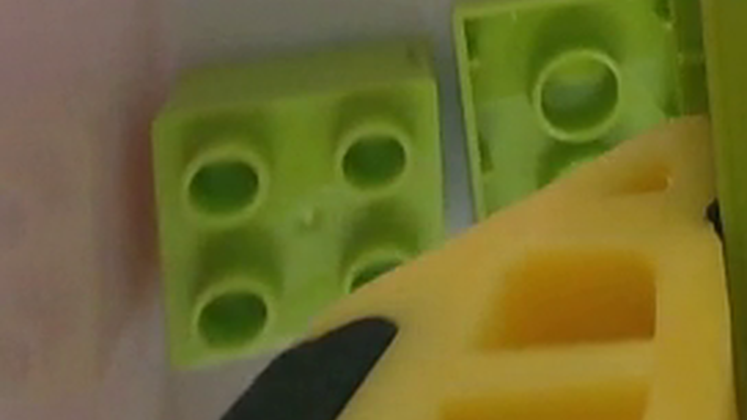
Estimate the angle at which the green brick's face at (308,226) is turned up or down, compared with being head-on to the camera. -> down by 25°
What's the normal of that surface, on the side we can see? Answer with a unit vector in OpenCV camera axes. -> x=0.00, y=0.41, z=-0.91
